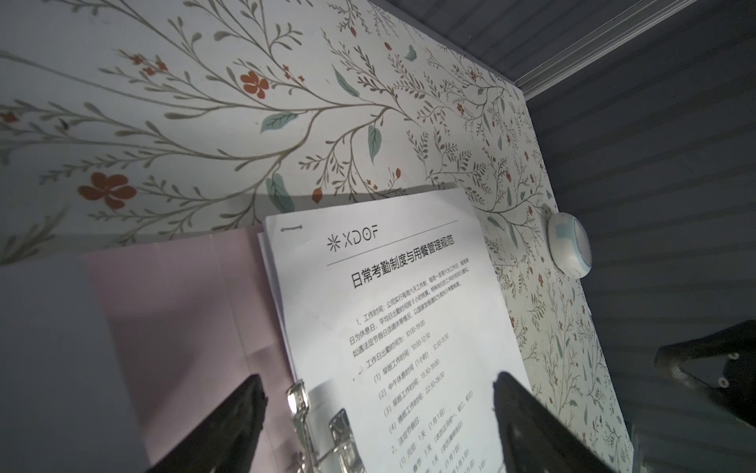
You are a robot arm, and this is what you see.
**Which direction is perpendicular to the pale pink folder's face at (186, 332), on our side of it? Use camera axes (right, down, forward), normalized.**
(0.64, -0.24, -0.73)

